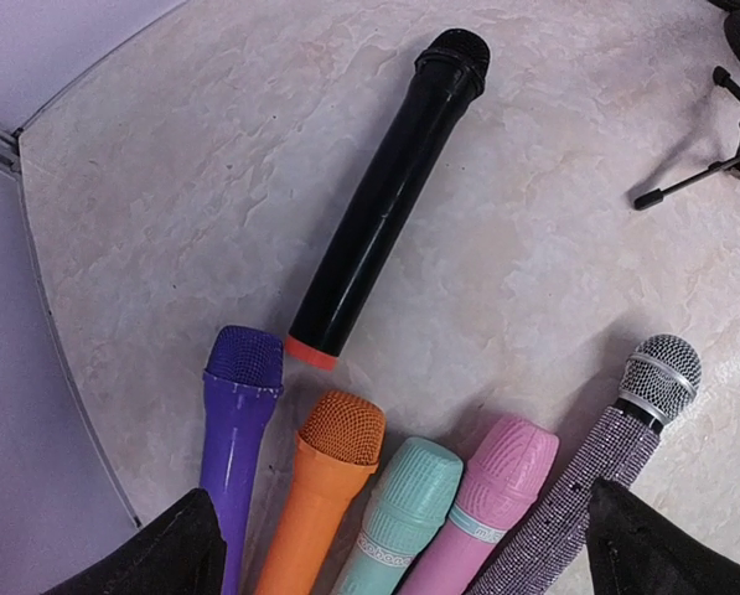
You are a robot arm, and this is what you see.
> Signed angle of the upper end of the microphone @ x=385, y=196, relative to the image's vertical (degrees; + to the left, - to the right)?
-27
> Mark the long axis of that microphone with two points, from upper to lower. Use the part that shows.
x=471, y=32 and x=306, y=362
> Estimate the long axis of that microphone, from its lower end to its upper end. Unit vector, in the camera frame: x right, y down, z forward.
x=0.43, y=-0.90, z=0.03
